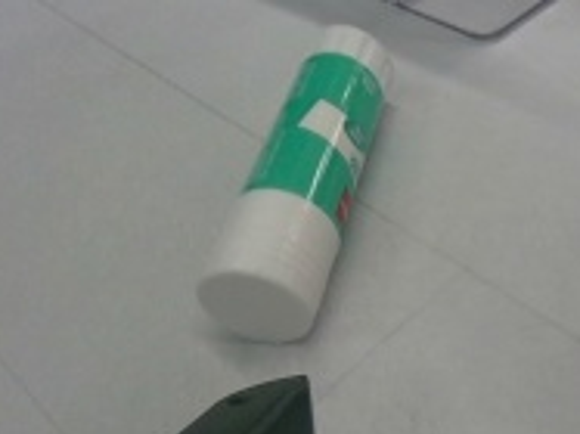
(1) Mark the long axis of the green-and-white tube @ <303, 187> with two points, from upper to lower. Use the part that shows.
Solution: <359, 29> and <250, 337>
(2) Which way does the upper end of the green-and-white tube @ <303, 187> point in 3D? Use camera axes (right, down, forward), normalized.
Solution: [0.27, -0.72, 0.64]
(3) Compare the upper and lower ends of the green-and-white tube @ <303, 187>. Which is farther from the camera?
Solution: the upper end
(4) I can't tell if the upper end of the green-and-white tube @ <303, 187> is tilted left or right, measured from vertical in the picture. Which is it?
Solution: right
